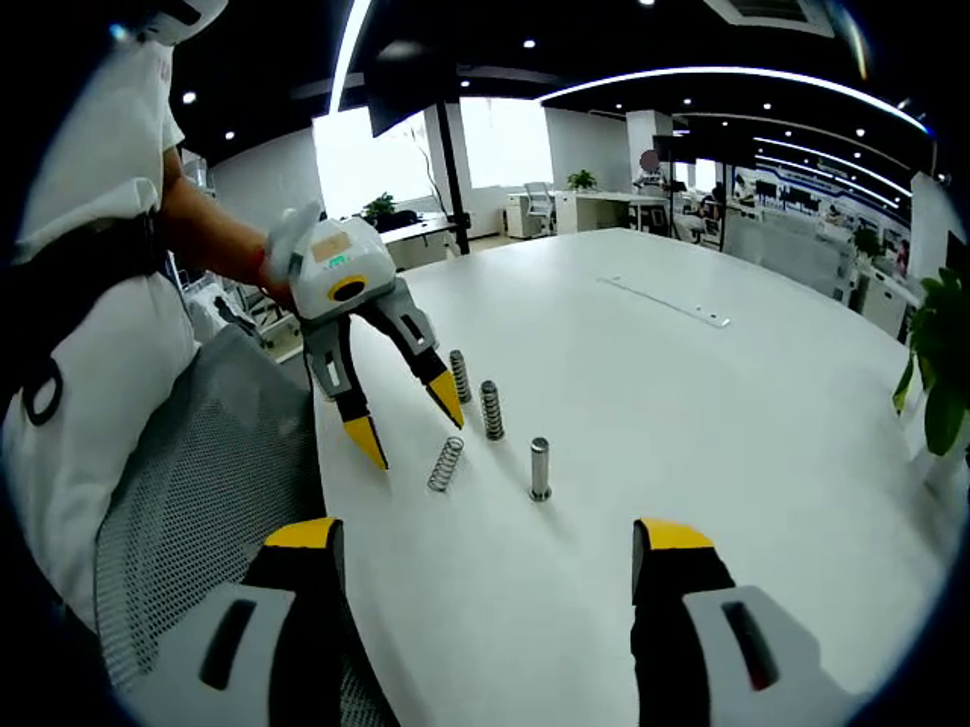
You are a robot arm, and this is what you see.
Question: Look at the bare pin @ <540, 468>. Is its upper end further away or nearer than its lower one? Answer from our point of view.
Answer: Nearer

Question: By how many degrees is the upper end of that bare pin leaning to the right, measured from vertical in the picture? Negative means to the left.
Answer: 0

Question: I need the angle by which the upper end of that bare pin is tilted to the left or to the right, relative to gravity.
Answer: 0°

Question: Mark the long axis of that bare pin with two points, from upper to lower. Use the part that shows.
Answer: <539, 437> and <540, 500>

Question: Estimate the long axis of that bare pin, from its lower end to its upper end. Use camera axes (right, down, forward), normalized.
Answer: (-0.12, -0.84, -0.53)

